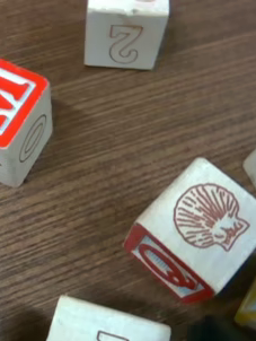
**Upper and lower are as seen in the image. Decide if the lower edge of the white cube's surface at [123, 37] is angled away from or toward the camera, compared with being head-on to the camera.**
Away from the camera

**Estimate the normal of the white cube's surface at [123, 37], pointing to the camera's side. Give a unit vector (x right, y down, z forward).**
[-0.02, 0.90, -0.44]

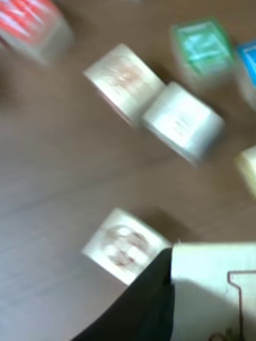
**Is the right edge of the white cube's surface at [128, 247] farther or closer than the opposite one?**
Closer

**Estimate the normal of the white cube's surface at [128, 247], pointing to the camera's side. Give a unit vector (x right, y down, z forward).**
[-0.15, -0.17, -0.97]

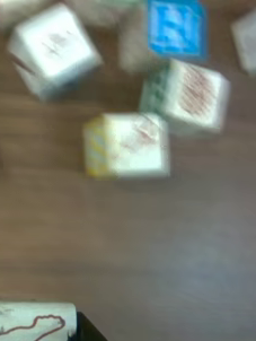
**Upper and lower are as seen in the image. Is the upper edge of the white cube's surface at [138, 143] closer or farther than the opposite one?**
Farther

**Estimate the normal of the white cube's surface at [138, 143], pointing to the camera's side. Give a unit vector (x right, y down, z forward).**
[0.43, -0.08, -0.90]

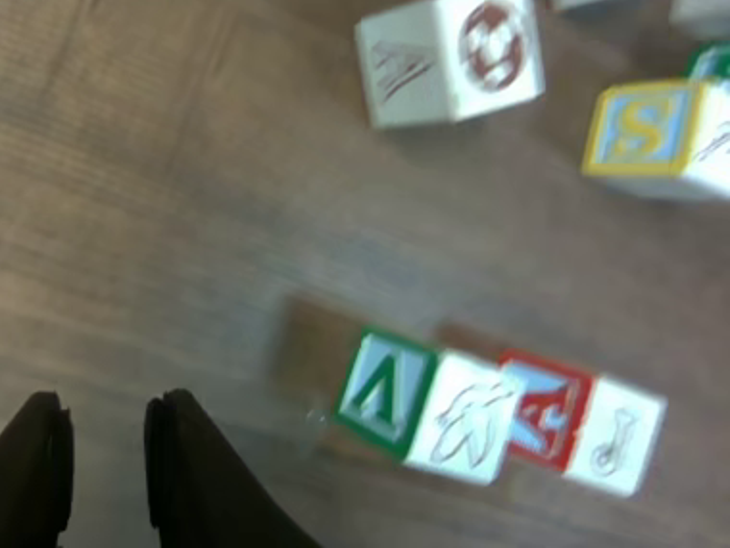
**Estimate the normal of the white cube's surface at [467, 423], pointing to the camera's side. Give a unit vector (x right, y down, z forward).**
[0.64, 0.15, -0.75]

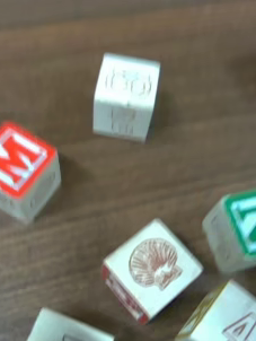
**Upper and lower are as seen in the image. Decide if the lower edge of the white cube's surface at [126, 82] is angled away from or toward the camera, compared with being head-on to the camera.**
Toward the camera

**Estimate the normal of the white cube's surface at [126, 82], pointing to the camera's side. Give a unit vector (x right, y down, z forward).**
[0.09, -0.49, -0.87]

